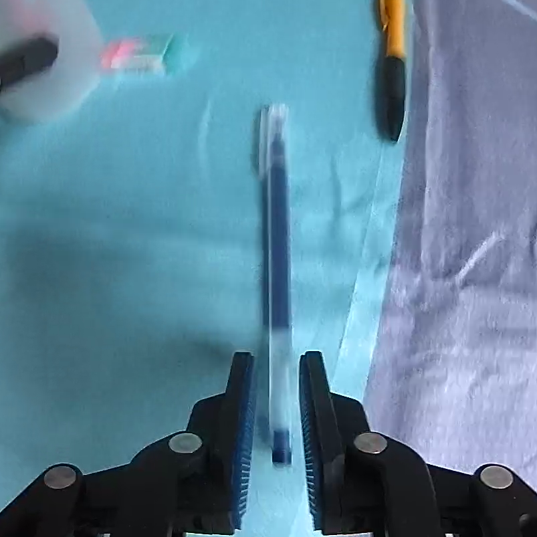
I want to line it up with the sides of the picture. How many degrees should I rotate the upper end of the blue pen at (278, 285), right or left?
turn it right by 2°
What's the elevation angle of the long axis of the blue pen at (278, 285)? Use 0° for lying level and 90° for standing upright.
0°
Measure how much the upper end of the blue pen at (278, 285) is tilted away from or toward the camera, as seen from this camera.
away by 20°
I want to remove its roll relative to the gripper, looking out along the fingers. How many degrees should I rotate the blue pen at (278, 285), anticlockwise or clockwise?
turn it clockwise by 2°
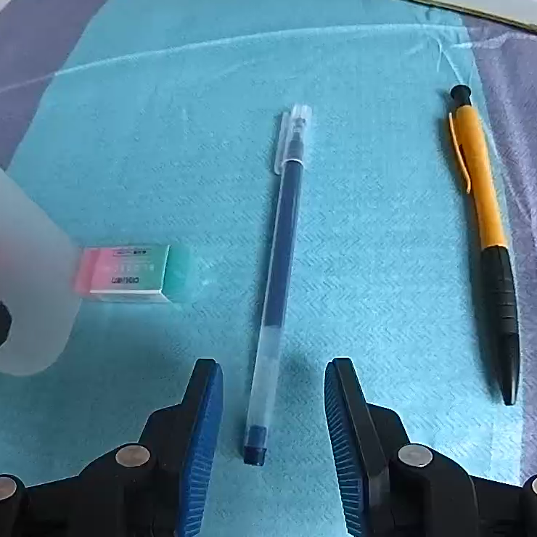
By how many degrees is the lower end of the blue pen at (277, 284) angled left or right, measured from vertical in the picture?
left by 7°
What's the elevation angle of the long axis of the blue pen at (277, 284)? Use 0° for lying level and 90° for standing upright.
2°
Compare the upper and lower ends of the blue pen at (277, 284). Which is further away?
upper
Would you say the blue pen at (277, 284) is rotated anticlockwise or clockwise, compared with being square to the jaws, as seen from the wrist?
clockwise
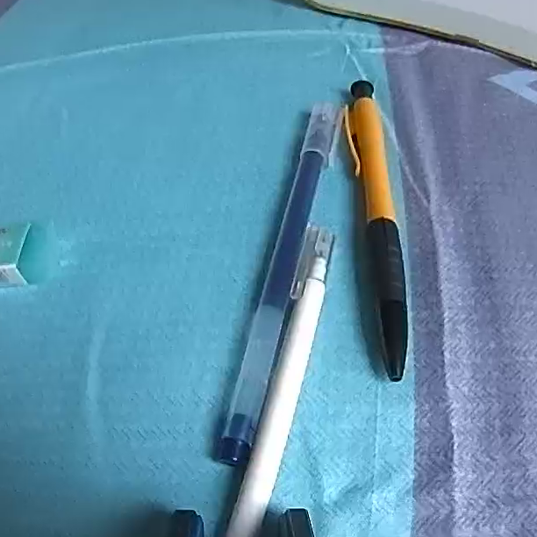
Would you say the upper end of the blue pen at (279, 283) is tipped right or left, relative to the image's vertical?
right
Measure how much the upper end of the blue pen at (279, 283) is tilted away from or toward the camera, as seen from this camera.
away by 37°
